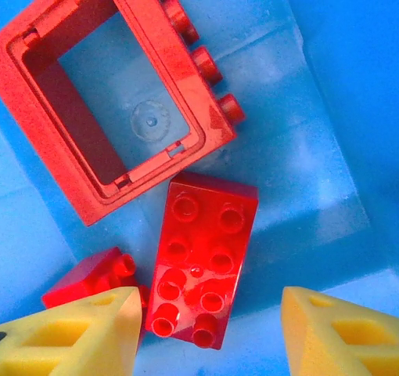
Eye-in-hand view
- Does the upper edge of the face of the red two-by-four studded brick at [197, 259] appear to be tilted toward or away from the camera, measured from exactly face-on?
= toward
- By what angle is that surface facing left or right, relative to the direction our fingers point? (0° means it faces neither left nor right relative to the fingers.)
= left by 7°
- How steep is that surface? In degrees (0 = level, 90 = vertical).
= 1°
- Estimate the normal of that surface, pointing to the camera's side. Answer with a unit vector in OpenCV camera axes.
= x=-0.16, y=0.24, z=-0.96
